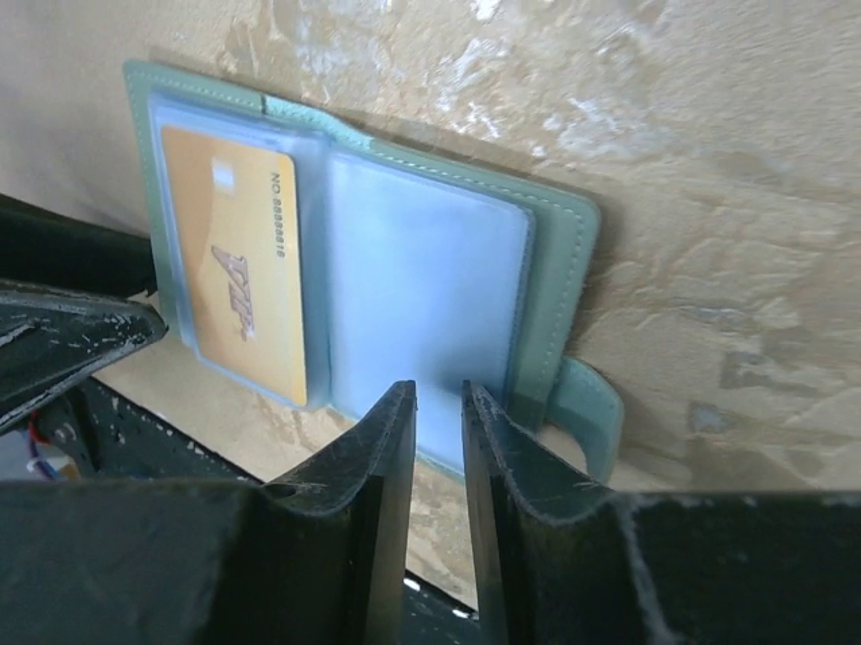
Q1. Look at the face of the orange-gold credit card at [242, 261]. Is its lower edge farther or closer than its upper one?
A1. farther

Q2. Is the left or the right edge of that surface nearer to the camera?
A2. right

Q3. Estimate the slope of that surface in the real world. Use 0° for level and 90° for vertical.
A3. 2°

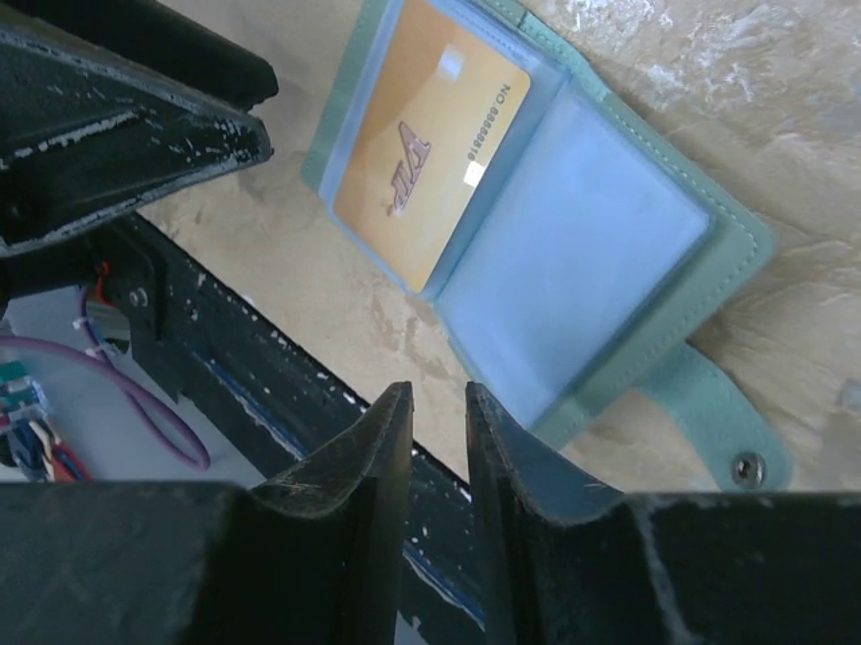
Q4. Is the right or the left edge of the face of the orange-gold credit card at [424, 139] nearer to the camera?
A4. right

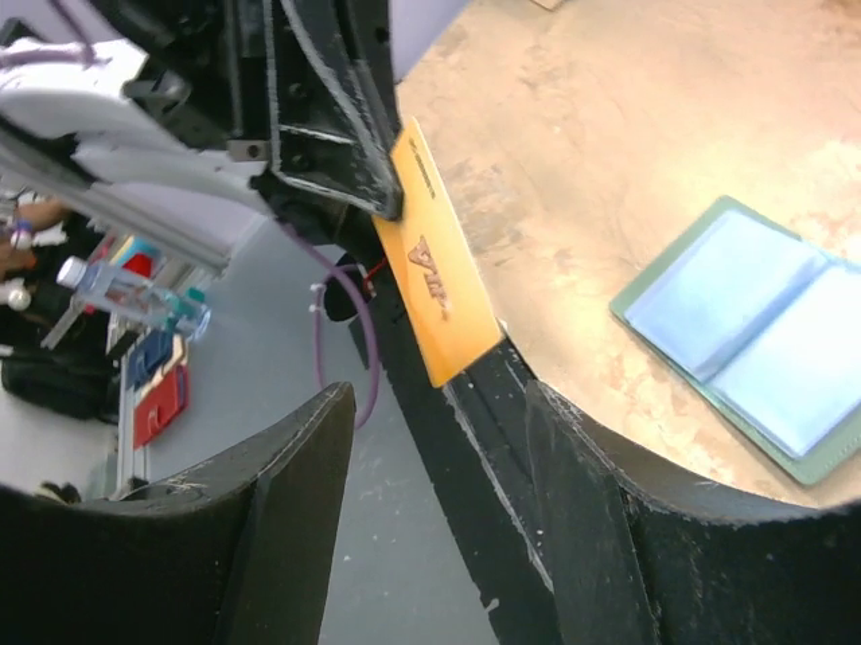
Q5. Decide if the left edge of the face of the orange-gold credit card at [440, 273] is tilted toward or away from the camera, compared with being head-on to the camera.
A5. away

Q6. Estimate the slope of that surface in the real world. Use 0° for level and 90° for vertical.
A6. 36°

